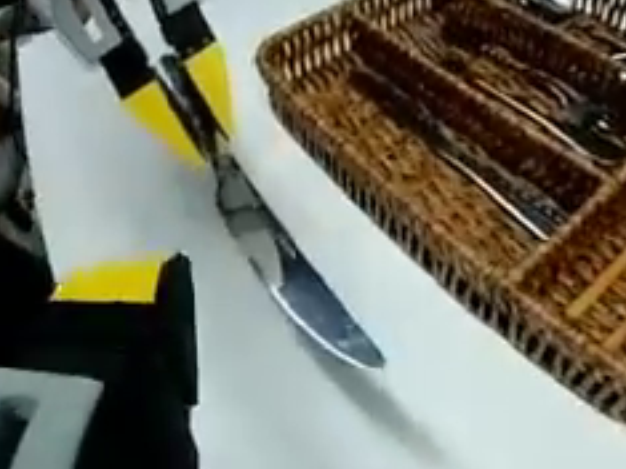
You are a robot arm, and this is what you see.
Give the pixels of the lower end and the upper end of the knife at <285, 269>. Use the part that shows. <371, 374> and <209, 157>
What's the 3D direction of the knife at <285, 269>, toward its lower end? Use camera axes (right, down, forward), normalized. x=0.49, y=0.61, z=-0.62
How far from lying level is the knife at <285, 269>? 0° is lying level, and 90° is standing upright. 1°
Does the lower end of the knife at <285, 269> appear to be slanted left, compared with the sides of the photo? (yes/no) No
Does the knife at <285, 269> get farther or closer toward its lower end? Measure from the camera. Closer
